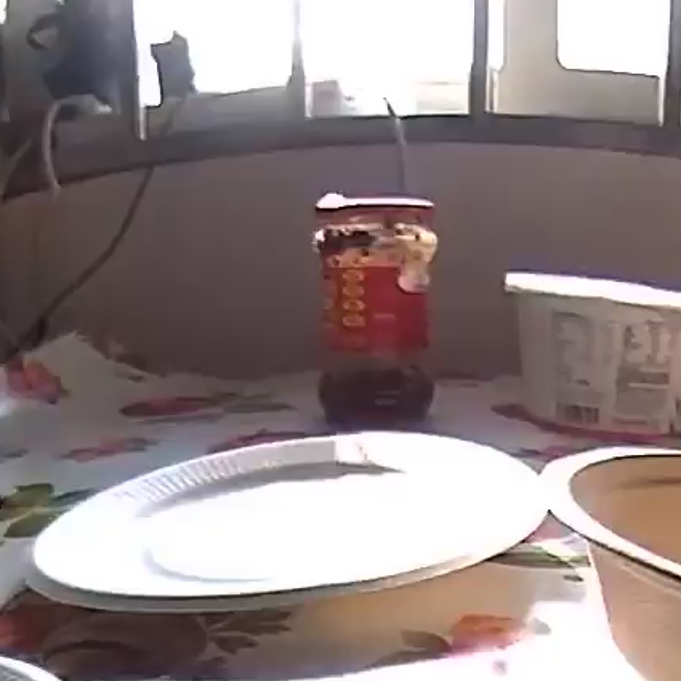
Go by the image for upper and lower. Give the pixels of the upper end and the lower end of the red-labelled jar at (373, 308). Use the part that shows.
(370, 192) and (377, 425)
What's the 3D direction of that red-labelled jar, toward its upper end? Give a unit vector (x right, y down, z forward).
(-0.05, -0.99, -0.11)
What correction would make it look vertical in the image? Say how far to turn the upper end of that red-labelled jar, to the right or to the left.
turn it 2° to the right
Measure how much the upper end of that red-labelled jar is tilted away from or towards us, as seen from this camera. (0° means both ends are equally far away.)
4° towards us
